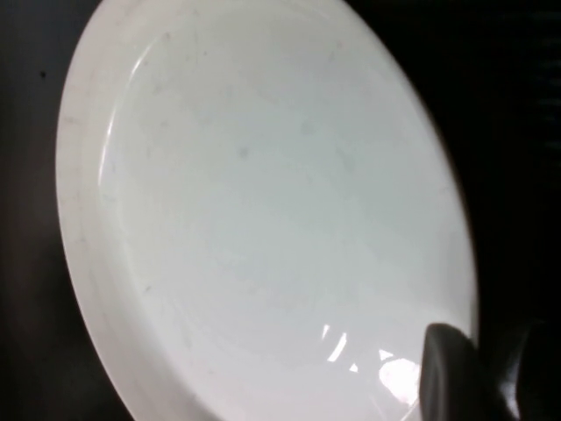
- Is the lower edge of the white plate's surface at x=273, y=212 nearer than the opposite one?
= No.
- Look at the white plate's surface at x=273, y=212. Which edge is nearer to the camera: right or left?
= Right.
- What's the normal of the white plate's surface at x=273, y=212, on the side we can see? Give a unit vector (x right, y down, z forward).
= [-0.64, 0.21, -0.74]
